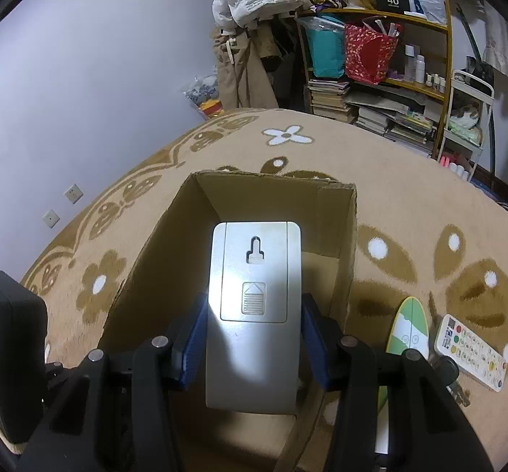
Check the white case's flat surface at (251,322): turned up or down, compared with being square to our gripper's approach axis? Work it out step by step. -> Normal (right, down, forward): x=-0.06, y=-0.30, z=-0.95
Fingers: x=0.00, y=-0.23, z=0.97
Result: up
